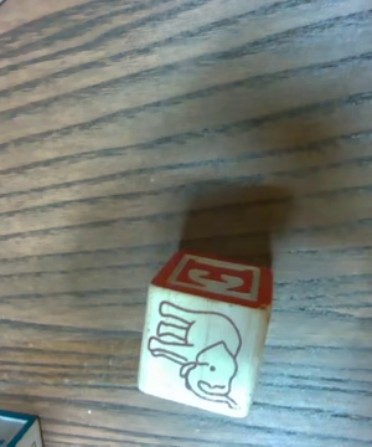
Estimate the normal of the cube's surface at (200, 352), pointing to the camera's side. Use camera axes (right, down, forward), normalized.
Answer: x=-0.23, y=0.22, z=-0.95
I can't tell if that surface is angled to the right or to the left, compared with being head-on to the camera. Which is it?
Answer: left
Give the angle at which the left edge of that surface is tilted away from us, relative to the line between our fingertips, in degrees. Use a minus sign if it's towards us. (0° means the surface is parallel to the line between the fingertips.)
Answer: 11
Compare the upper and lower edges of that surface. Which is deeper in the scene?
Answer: lower
